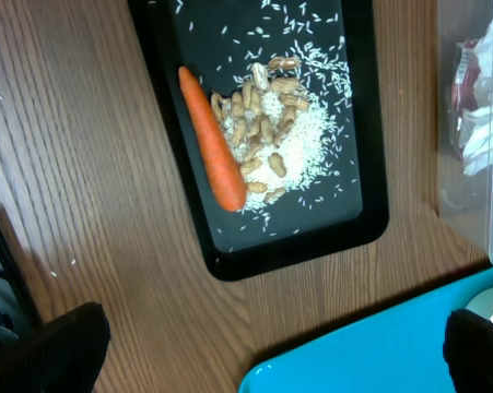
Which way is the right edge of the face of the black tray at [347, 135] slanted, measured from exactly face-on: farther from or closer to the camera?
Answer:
Farther.
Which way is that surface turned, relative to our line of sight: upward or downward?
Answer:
Down.
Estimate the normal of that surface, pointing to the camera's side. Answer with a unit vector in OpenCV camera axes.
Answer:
x=0.13, y=0.33, z=-0.93
